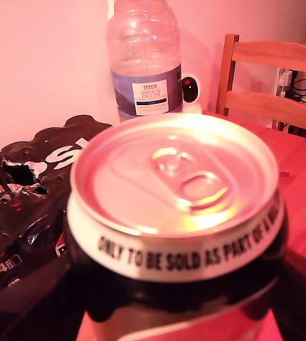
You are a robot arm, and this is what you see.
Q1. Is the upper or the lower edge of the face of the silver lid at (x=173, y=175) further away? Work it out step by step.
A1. Normal (right, down, forward): (-0.07, -0.76, -0.65)
Result: upper

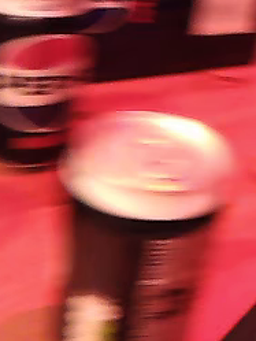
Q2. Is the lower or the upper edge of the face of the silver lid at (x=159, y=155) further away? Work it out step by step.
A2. Normal (right, down, forward): (0.10, -0.78, -0.62)
Result: upper

